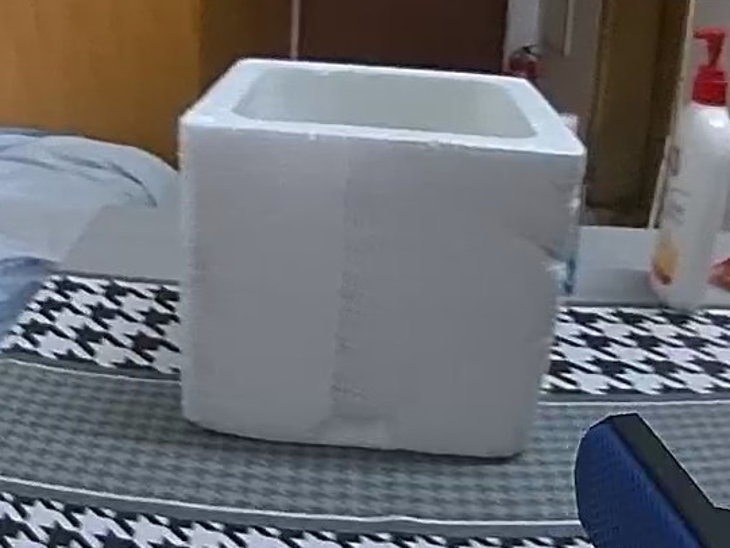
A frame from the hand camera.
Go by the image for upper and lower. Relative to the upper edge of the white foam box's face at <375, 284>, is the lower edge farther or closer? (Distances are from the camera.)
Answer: Farther.
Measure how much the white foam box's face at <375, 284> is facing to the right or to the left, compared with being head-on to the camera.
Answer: 0°.
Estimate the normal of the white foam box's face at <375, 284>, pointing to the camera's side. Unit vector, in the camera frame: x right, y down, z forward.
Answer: (-0.02, 0.41, -0.91)
